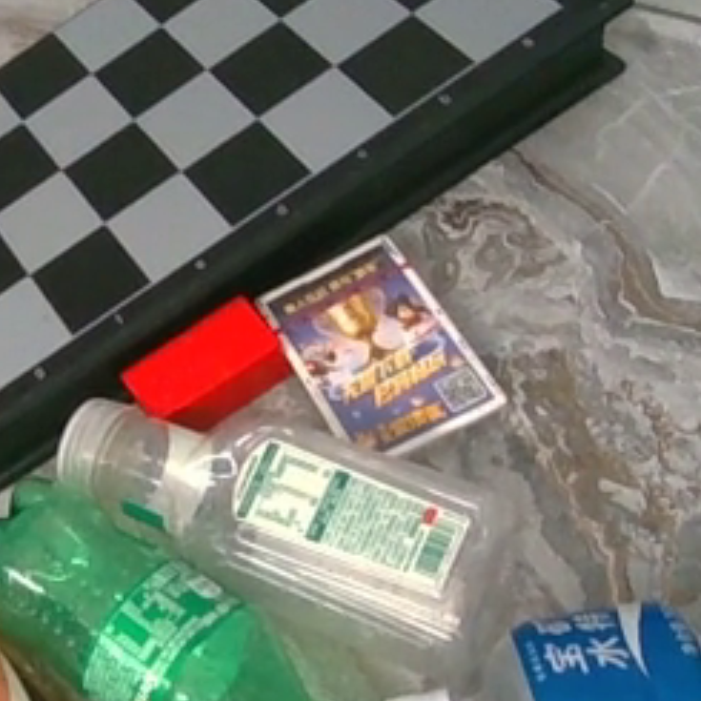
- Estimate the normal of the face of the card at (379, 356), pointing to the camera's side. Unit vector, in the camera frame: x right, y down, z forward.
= (-0.10, -0.46, -0.88)
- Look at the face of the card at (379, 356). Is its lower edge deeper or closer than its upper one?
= closer
